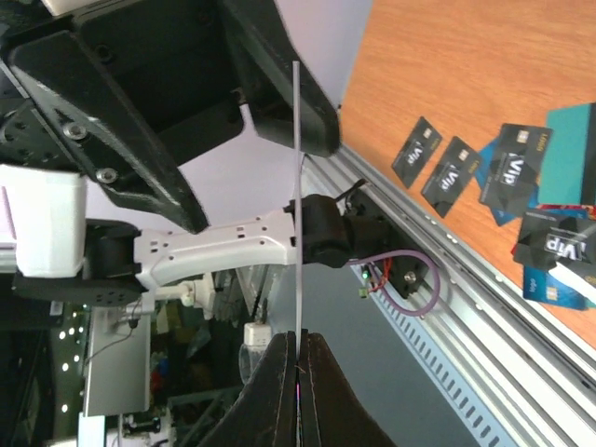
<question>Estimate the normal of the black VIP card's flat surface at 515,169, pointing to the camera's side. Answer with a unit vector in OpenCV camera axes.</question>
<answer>[-0.91, -0.03, -0.42]</answer>
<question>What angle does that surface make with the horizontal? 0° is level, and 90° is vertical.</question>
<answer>1 degree.</answer>
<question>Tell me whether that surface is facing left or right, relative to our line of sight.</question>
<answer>Left.</answer>
